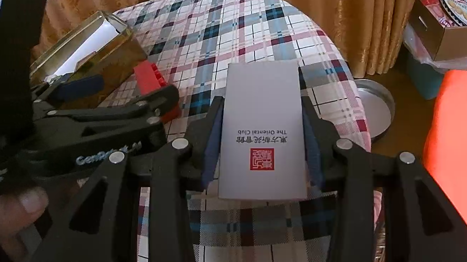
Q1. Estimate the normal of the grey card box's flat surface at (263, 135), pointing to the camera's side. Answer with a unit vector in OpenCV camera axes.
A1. [-0.13, -0.26, -0.96]

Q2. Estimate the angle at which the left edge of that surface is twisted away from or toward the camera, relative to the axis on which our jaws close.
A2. 2 degrees away

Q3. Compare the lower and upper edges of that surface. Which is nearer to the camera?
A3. lower

